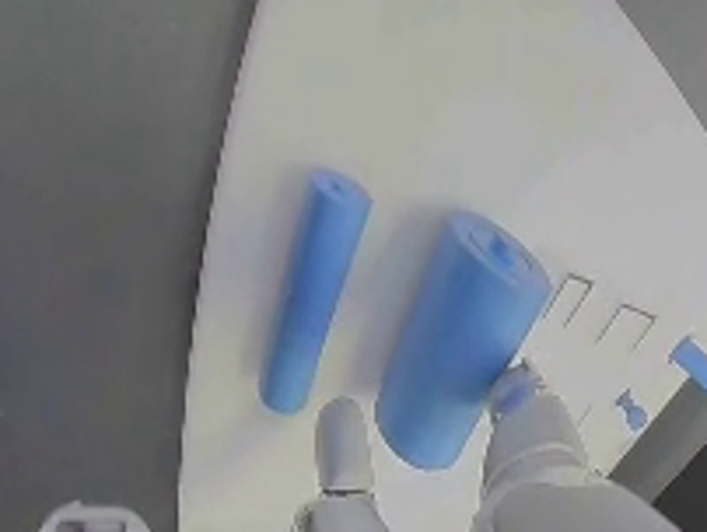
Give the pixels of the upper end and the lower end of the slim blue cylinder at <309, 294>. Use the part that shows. <346, 177> and <277, 412>
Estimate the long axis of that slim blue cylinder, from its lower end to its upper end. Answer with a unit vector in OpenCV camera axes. [0.35, -0.83, -0.44]
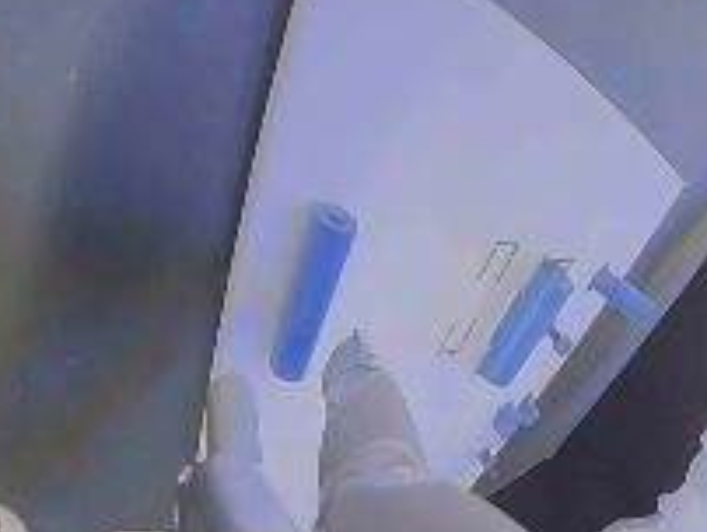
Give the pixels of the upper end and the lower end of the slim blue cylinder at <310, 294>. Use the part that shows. <338, 208> and <283, 378>
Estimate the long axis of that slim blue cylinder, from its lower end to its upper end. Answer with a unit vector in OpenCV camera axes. [0.37, -0.81, -0.46]
